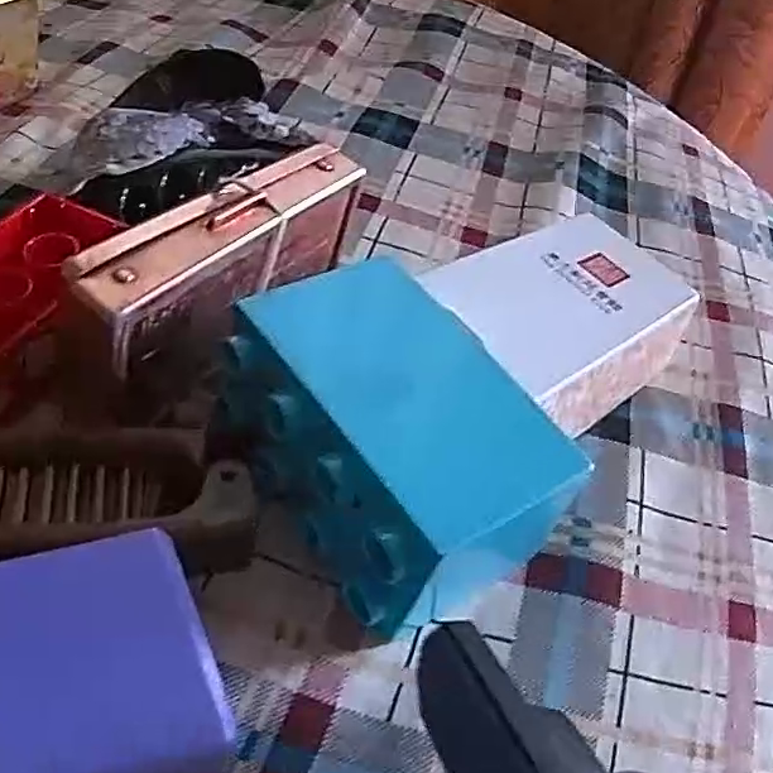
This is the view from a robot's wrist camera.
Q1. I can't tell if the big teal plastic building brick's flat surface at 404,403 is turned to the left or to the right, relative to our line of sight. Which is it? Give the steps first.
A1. Normal (right, down, forward): x=0.23, y=-0.68, z=-0.69
Result: To the right.

